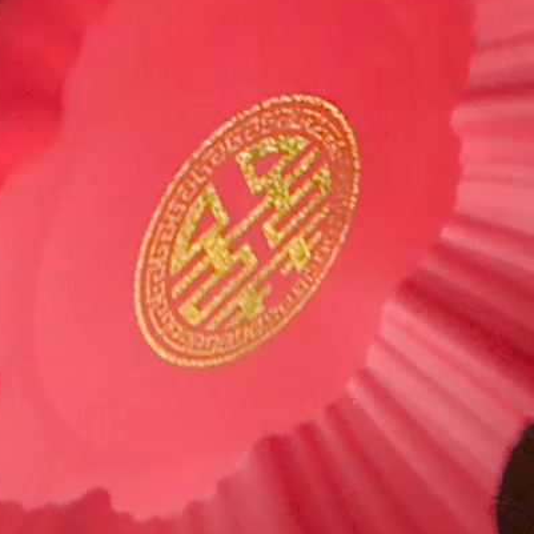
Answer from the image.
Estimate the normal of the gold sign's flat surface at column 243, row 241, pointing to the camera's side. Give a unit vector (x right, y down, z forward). [0.65, 0.54, -0.54]
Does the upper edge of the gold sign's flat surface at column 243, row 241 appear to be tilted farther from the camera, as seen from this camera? no
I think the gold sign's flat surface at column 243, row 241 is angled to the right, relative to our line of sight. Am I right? yes
